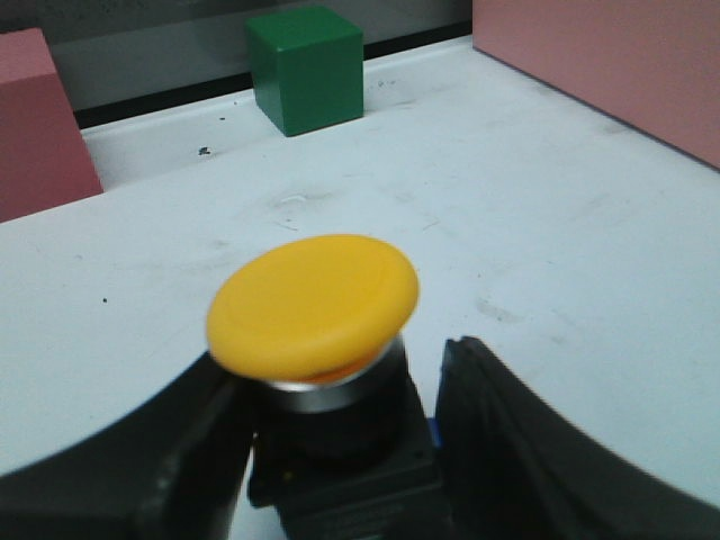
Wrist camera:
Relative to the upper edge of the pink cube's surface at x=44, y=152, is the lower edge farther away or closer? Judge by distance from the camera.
farther away
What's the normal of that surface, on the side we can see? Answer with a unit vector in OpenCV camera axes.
[0.48, 0.59, -0.65]
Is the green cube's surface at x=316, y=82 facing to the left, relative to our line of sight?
no
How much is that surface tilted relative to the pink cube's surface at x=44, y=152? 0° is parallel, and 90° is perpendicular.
1 degree
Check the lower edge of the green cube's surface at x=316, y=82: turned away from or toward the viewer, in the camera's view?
away from the viewer
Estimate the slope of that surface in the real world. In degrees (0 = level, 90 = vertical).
90 degrees
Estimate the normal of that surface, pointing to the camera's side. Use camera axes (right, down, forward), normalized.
[0.48, 0.60, -0.64]
